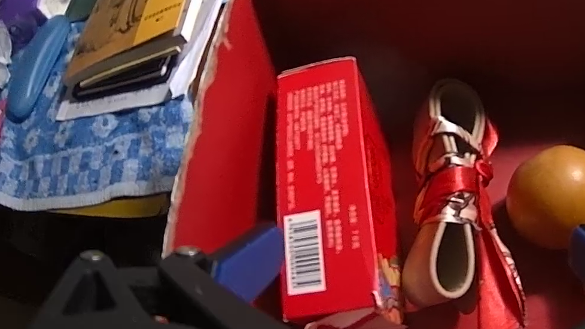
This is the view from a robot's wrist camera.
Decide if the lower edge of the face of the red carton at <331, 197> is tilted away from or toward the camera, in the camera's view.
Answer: Toward the camera.
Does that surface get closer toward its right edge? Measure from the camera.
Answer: Yep.
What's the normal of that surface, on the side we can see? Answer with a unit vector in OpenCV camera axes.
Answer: [-0.41, -0.42, -0.81]
